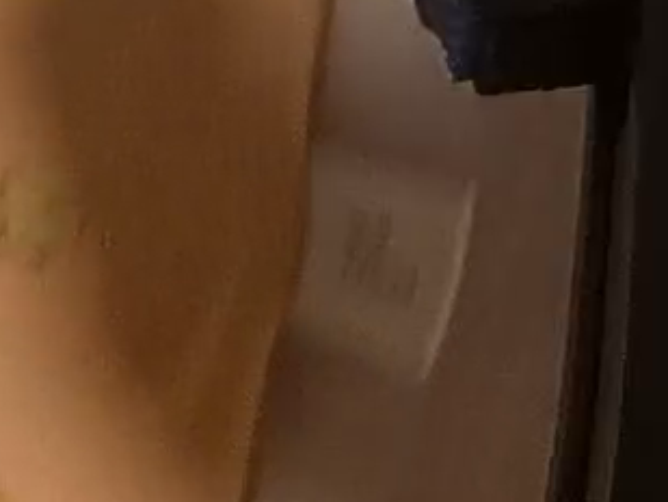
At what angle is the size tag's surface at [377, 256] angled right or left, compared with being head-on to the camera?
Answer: left by 12 degrees
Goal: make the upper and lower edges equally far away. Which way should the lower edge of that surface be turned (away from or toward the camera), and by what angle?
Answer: turn it toward the camera by 8 degrees
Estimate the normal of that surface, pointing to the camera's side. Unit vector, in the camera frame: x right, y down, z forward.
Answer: x=-0.23, y=0.14, z=-0.96
